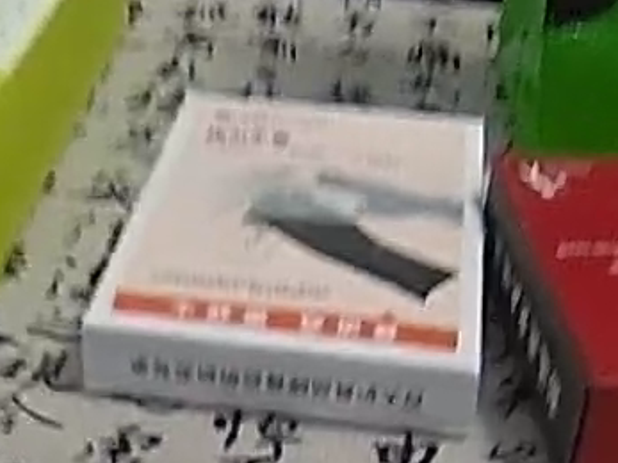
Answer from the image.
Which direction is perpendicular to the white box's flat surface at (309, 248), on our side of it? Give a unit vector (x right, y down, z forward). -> (0.05, -0.85, -0.52)
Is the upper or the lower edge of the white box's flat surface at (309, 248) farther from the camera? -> Upper.
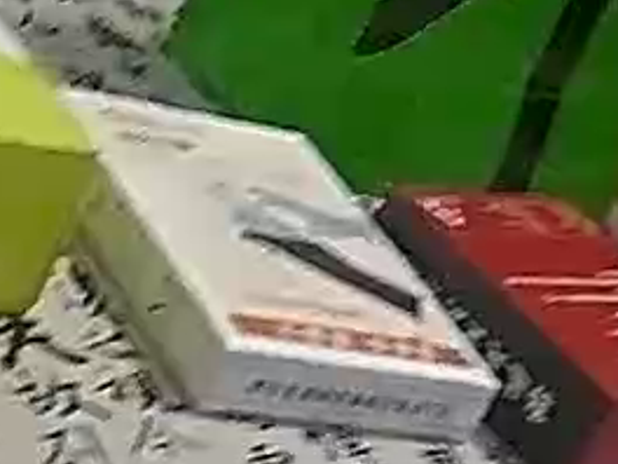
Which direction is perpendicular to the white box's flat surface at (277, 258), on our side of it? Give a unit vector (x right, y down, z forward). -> (0.43, -0.82, -0.39)
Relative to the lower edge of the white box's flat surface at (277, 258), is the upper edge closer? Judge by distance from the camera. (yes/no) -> No.
